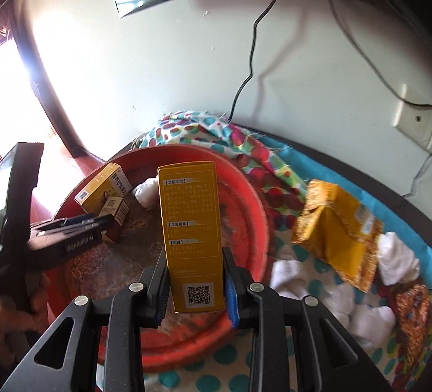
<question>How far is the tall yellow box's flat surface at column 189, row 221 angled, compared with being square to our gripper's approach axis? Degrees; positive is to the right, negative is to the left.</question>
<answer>-1</answer>
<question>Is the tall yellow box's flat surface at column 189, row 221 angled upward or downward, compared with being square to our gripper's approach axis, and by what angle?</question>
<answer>Upward by 16°.</answer>
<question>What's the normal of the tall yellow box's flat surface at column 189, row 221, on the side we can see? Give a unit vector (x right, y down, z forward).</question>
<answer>(0.10, -0.06, -0.99)</answer>
